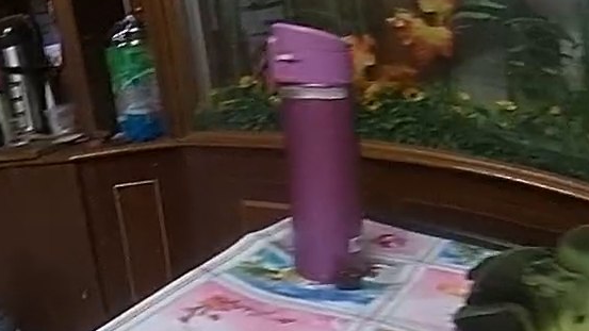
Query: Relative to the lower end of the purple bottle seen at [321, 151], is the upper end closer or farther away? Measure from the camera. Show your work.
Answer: Ends: upper [305, 22]; lower [330, 282]
Axis, lower to upper (right, down, forward): x=-0.06, y=-0.98, z=-0.19
Result: closer
